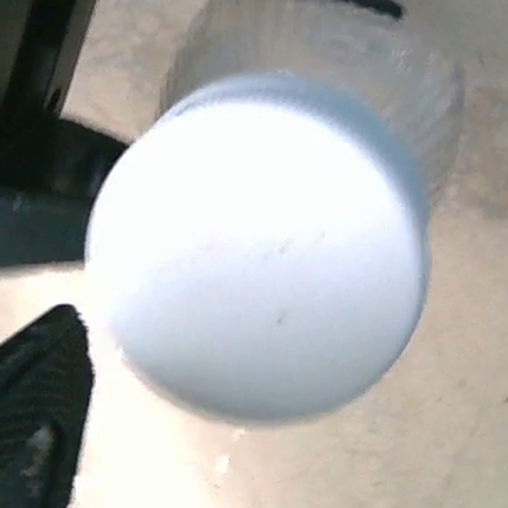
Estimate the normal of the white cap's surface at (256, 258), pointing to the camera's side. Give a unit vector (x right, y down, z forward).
x=-0.12, y=0.36, z=-0.92
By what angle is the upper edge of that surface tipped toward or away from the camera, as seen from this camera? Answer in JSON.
{"direction": "toward", "degrees": 22}
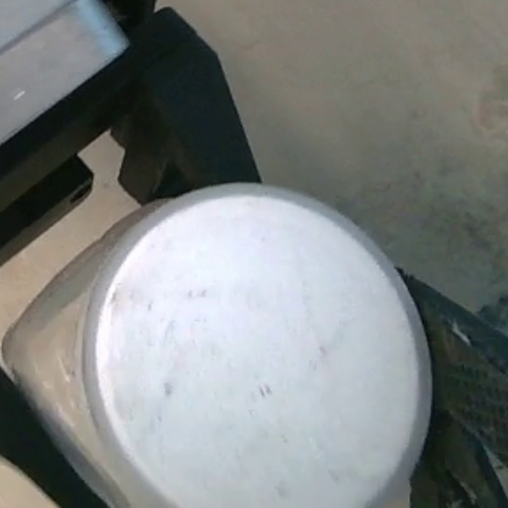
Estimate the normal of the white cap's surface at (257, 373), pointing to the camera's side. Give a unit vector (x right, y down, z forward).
x=0.22, y=-0.17, z=-0.96
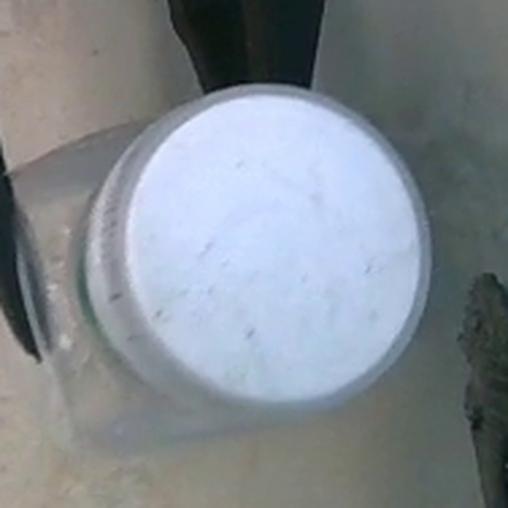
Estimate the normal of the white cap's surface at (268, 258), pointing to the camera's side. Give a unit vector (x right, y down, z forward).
x=0.21, y=-0.05, z=-0.98
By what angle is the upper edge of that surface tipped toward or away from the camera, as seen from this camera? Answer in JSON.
{"direction": "away", "degrees": 3}
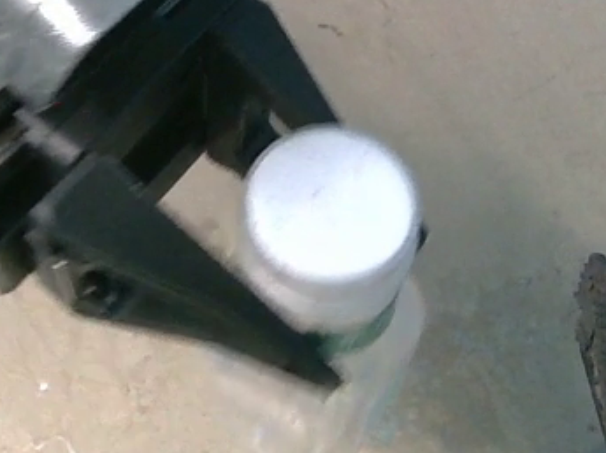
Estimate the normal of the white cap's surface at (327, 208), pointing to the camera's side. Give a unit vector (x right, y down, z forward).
x=0.06, y=-0.44, z=-0.90
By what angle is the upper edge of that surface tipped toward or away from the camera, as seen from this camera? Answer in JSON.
{"direction": "away", "degrees": 28}
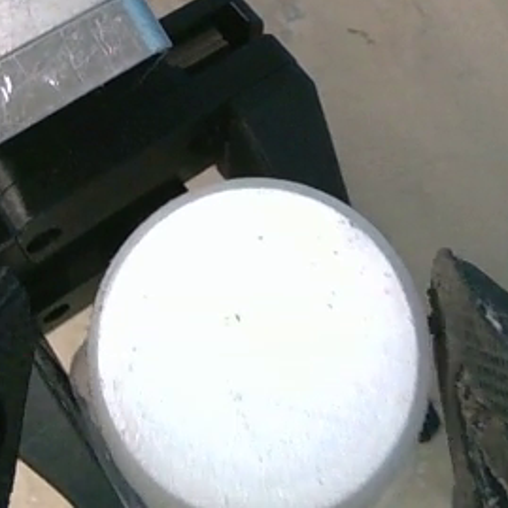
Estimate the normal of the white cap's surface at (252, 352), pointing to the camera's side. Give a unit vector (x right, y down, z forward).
x=0.01, y=-0.27, z=-0.96
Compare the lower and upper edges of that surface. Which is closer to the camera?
lower
